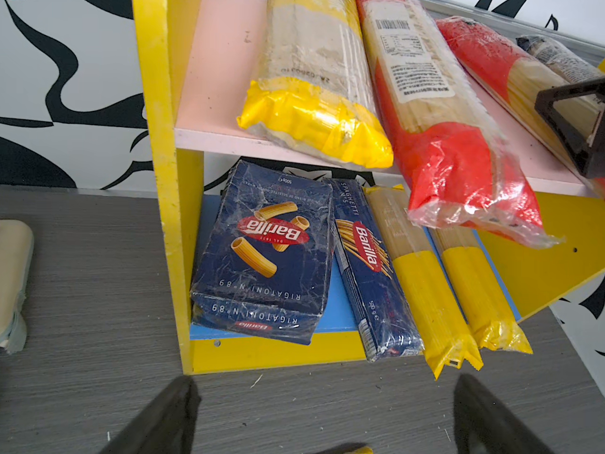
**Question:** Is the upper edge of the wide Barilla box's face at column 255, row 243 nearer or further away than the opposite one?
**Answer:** further away

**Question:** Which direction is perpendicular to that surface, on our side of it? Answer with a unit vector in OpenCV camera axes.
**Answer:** x=0.17, y=-0.63, z=-0.76

